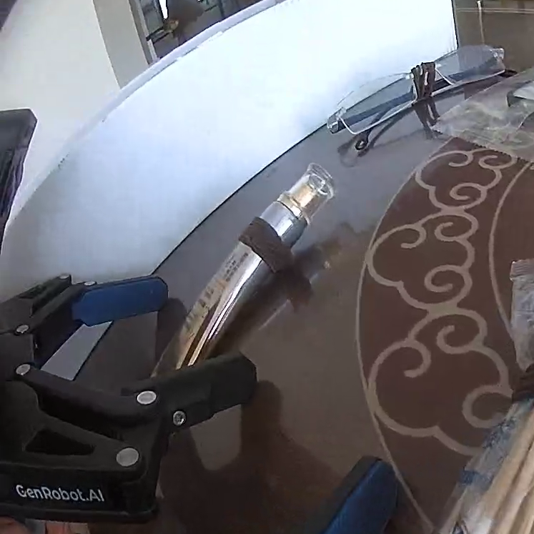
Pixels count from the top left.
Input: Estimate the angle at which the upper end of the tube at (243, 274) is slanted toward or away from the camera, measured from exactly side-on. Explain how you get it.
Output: Ends: upper (325, 170); lower (176, 389)
Axis, lower to upper (right, down, forward): (0.61, -0.78, 0.13)
Result: Away from the camera by 5°.
